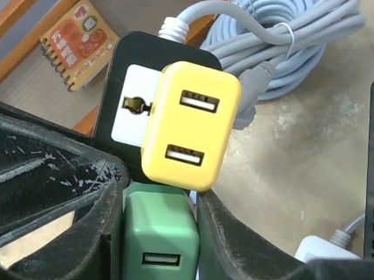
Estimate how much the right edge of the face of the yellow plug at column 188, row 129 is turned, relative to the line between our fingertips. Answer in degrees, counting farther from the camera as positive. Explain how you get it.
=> Normal (right, down, forward): x=0.08, y=0.03, z=-1.00
Line between the fingertips: x=1.00, y=0.00, z=0.05
Result: 1
